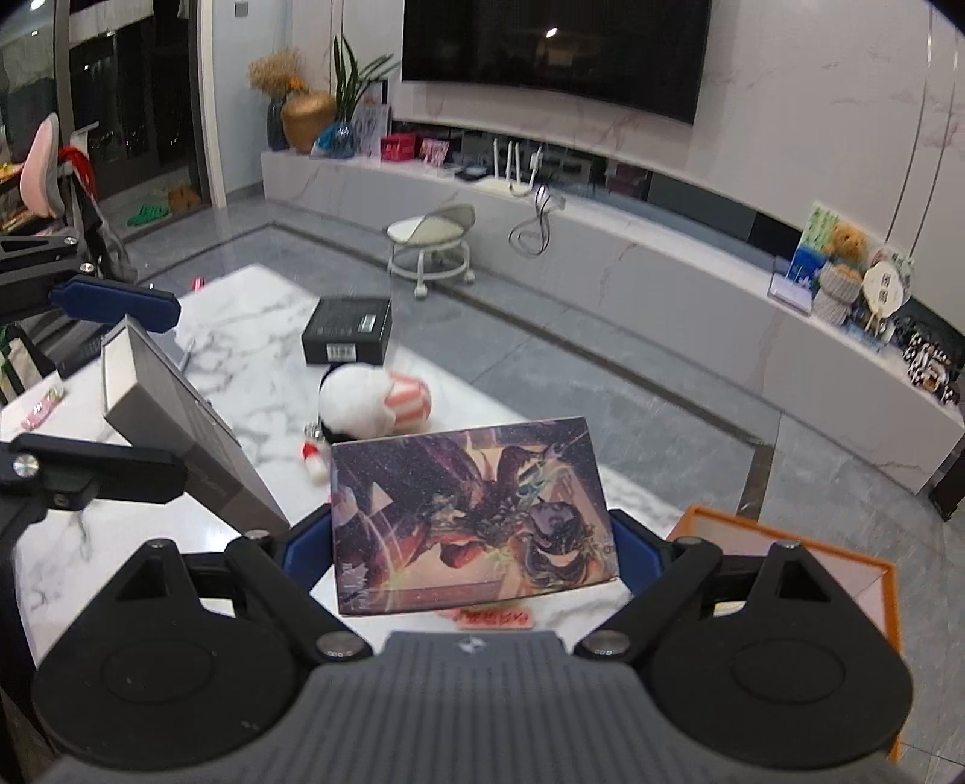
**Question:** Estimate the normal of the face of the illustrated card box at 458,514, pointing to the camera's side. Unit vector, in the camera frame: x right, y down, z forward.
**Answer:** (0.03, -0.44, -0.90)

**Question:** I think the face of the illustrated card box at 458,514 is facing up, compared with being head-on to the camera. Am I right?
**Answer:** yes

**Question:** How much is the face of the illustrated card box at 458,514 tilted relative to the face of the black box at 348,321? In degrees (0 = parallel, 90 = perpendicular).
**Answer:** 21 degrees

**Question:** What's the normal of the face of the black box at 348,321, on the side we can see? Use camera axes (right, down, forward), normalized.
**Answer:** (0.08, -0.73, -0.68)

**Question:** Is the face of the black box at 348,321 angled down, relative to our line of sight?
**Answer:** no

